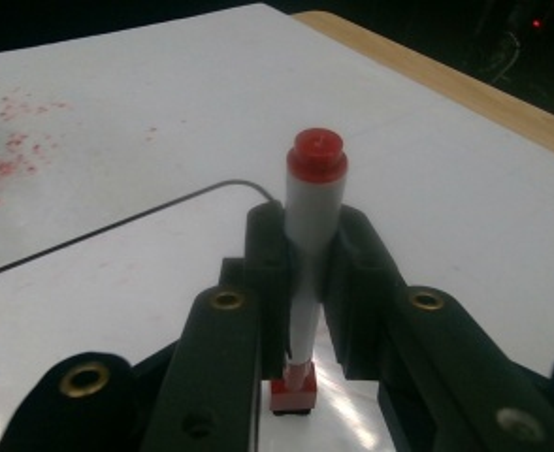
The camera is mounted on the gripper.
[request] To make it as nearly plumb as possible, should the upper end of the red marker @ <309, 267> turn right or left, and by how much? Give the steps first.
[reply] Ends: upper <322, 128>; lower <295, 414>
Axis, lower to upper (right, down, forward): (0.02, -0.80, -0.60)
Up: (0.06, -0.71, -0.71)
Result: turn it right by 4 degrees
